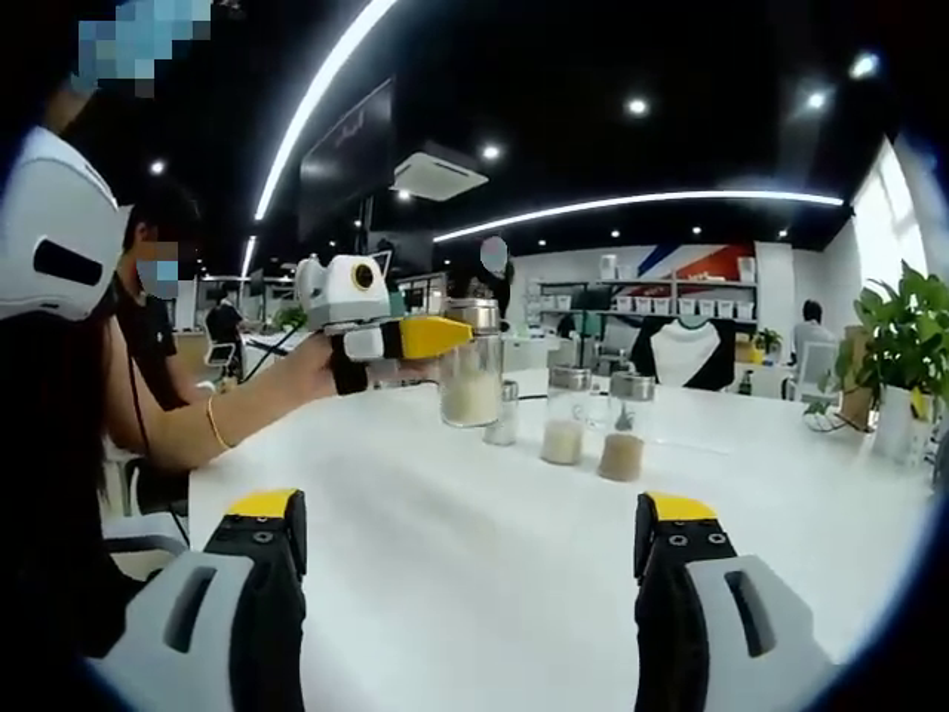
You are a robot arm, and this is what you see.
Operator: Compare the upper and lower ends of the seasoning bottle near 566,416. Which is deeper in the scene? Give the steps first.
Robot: Ends: upper 570,367; lower 560,464
Axis, lower to upper (right, down, forward): (0.04, -0.99, -0.09)
Result: lower
